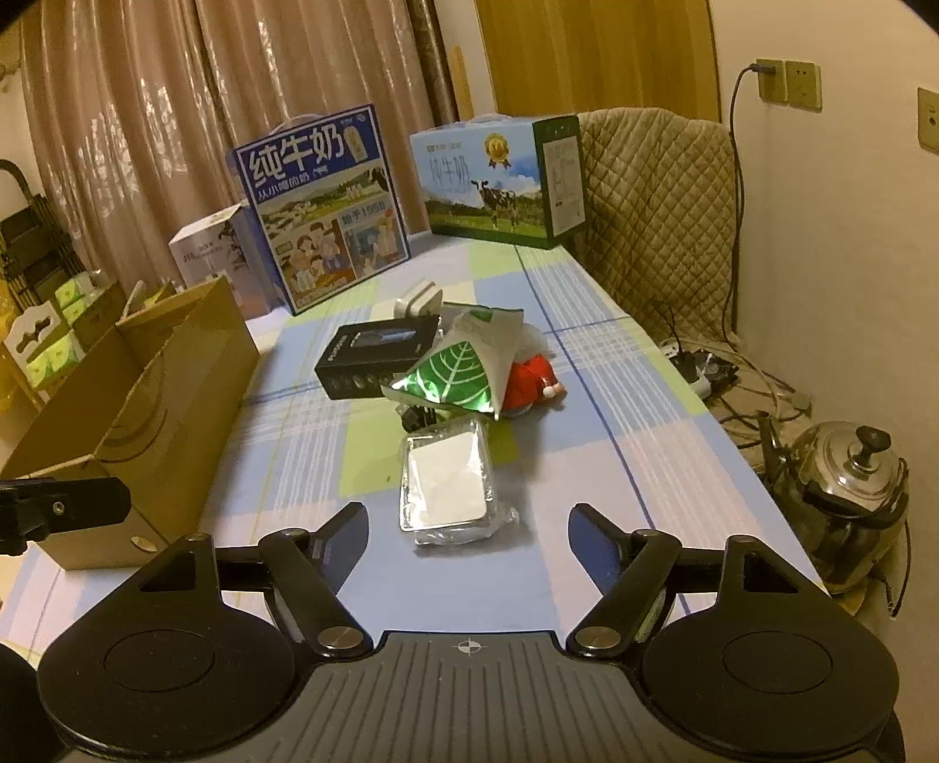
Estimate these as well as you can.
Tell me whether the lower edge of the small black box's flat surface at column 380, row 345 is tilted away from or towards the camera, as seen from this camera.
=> Towards
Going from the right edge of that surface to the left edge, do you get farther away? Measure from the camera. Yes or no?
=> Yes
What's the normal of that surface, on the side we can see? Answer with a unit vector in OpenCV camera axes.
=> x=-0.18, y=-0.76, z=-0.63
